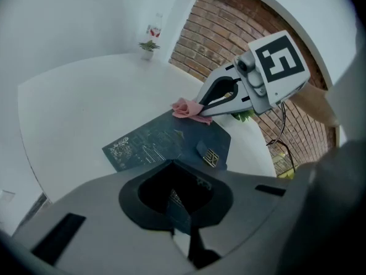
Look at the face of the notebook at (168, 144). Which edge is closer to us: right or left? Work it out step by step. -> Normal (right, down, forward): [0.45, -0.51, -0.73]
Result: Left.
